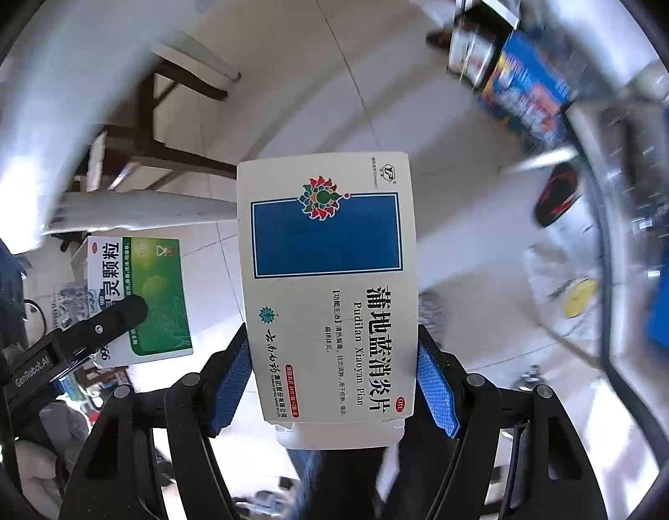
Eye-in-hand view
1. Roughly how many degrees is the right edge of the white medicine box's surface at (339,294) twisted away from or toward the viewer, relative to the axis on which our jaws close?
1° toward the viewer
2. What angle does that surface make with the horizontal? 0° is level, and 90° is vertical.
17°
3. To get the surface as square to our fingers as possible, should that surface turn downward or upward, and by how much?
turn it 15° downward
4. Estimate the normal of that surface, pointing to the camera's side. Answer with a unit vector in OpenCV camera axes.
x=0.00, y=-0.01, z=-1.00
